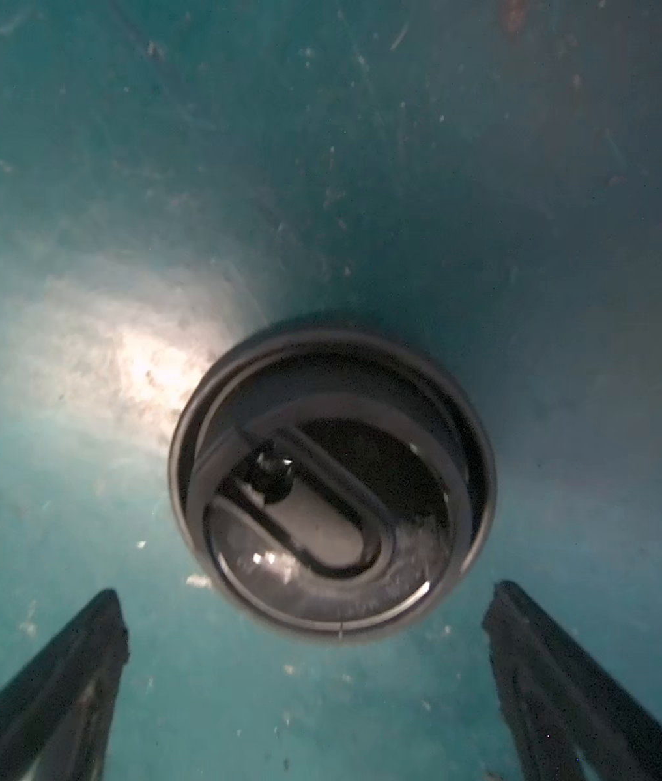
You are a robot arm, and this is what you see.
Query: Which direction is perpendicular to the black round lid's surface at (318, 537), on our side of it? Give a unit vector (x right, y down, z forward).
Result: x=0.08, y=0.31, z=-0.95
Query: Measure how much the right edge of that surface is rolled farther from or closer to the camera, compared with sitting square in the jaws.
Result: 0 deg
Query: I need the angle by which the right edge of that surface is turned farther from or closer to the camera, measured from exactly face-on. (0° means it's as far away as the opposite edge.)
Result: 4 deg farther from the camera
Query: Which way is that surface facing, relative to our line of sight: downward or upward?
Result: downward
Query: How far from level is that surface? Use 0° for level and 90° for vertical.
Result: 5 deg
